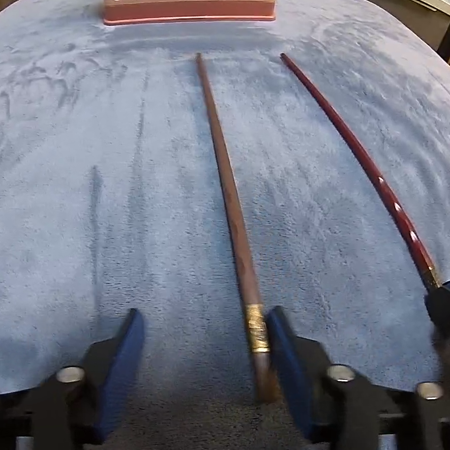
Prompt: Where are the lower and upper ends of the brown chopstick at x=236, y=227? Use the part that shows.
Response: x=268, y=402 and x=198, y=53

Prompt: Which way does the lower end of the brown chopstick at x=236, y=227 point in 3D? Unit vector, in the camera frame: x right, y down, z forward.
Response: [0.15, 0.85, -0.50]

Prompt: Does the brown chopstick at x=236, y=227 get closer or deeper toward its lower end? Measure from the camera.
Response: closer

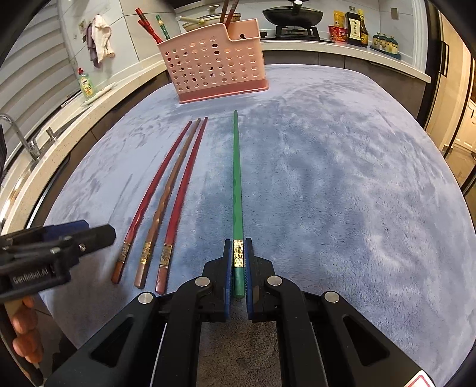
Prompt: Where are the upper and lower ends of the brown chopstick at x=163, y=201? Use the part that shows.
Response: x=199, y=118 and x=138, y=288

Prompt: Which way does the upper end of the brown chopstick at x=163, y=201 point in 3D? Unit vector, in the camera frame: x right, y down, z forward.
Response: [0.07, -0.77, 0.64]

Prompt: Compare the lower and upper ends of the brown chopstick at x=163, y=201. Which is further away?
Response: the upper end

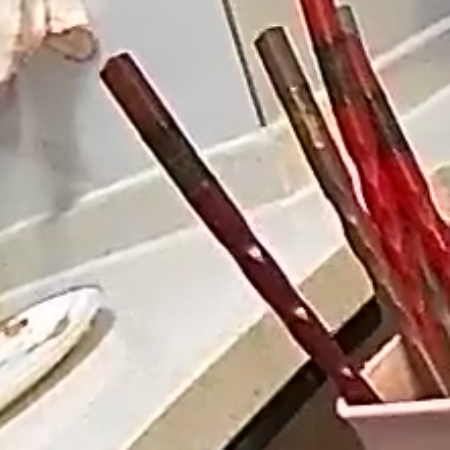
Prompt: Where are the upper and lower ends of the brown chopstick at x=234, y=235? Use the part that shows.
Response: x=108, y=58 and x=370, y=408

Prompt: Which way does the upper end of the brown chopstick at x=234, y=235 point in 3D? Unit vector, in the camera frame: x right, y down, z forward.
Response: [-0.63, -0.77, -0.07]

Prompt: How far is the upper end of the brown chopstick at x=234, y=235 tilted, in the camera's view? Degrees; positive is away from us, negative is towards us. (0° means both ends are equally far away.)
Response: -5

